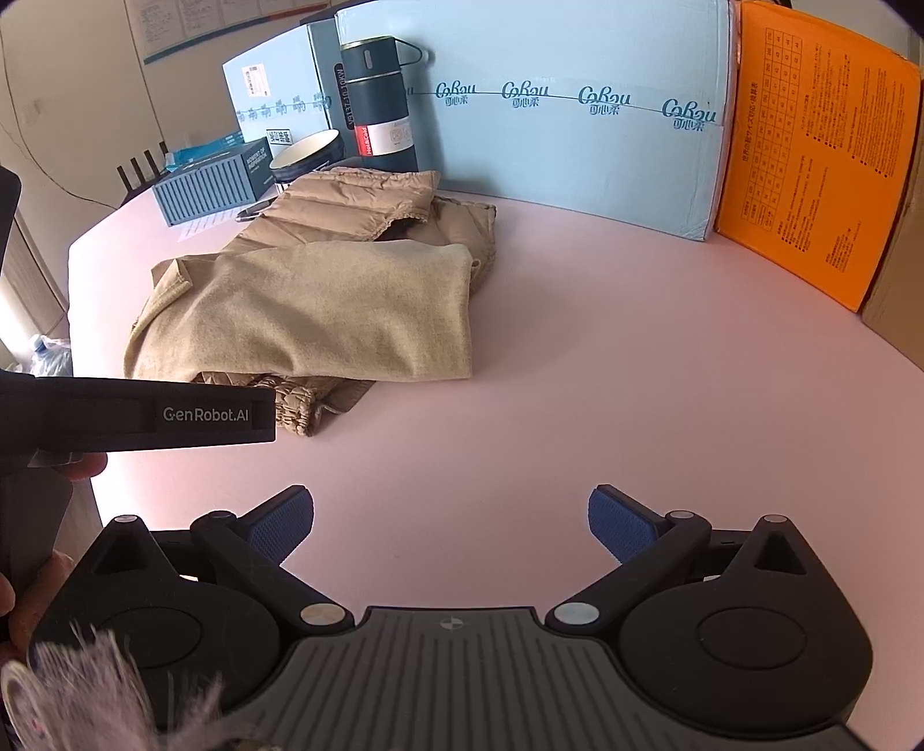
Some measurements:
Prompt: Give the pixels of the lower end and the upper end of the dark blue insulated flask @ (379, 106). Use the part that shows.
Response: (389, 176) and (369, 38)

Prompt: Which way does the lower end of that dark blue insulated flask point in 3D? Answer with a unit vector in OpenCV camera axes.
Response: (0.07, 0.73, 0.68)

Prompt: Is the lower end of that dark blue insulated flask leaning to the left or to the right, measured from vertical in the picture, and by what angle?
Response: 9° right

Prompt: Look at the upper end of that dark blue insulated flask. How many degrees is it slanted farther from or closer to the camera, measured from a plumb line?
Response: 3° farther

